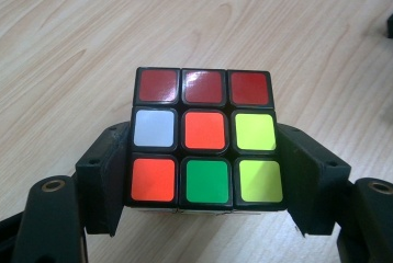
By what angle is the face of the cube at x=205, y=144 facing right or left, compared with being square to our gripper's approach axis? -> 1 degree right
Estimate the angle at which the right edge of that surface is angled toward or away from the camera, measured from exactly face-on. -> 7 degrees away
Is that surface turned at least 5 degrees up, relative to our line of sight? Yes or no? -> yes
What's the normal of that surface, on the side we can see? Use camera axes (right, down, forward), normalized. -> [0.08, -0.35, -0.93]
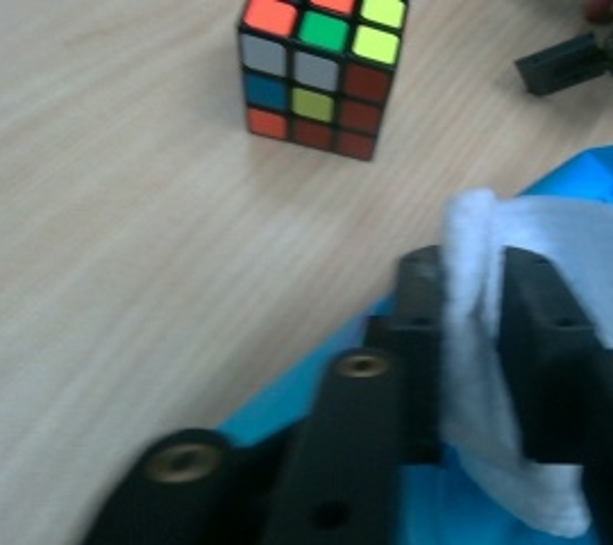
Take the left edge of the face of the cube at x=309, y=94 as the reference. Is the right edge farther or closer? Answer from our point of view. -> closer
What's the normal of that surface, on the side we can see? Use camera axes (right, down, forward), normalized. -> [-0.20, 0.90, -0.39]
